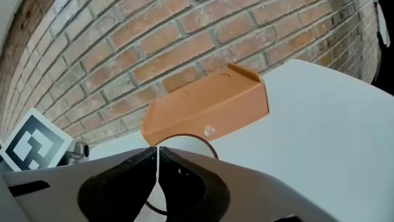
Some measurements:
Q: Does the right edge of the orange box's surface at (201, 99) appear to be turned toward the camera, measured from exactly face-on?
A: Yep.
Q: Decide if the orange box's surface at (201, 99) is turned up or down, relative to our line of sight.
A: Up.
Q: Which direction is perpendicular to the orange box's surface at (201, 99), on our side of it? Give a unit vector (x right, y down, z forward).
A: x=-0.37, y=-0.75, z=-0.55
